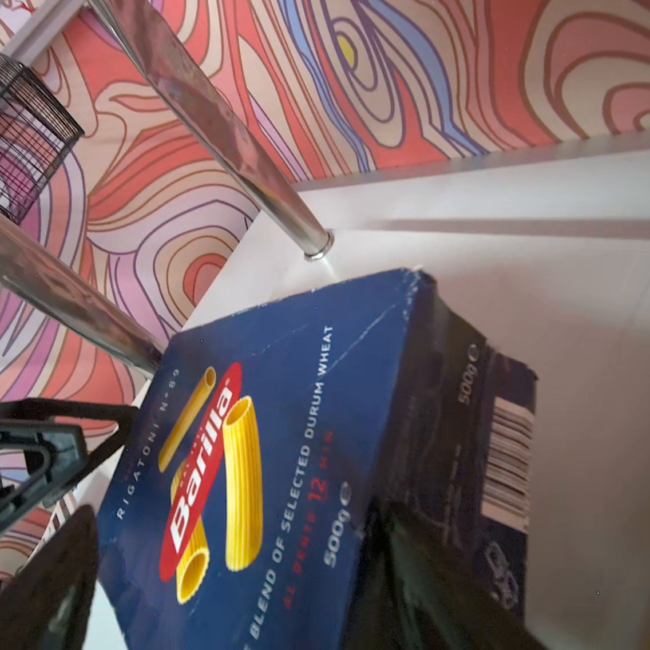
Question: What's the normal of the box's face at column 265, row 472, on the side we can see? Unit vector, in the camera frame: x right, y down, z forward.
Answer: [-0.67, -0.47, -0.58]

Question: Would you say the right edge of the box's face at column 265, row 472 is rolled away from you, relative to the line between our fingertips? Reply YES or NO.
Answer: NO

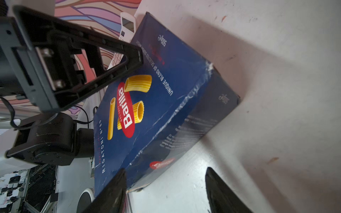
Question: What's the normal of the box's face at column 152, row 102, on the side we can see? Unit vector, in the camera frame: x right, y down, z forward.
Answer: [-0.66, -0.22, -0.72]

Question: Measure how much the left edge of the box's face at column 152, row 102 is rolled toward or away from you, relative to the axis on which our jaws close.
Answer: 45° away from me

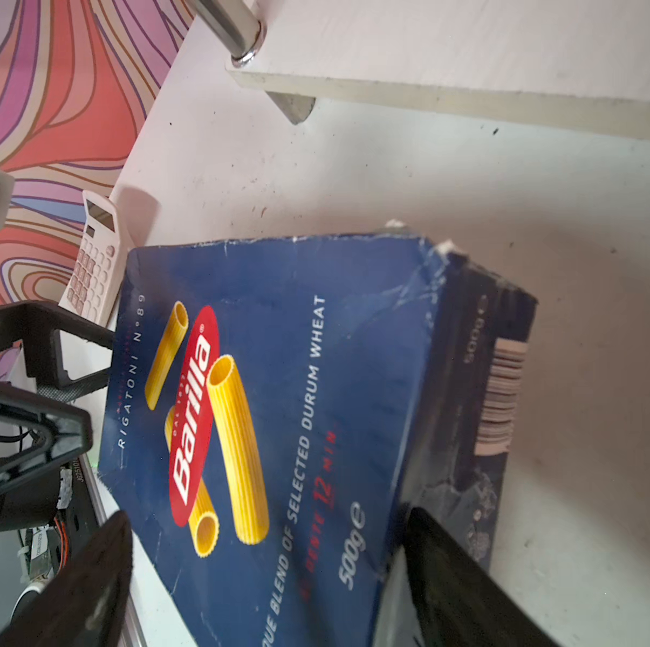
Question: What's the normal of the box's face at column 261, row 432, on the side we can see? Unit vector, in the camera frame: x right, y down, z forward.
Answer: [-0.65, -0.11, -0.75]

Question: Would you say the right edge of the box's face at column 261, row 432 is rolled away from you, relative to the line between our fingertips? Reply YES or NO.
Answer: NO

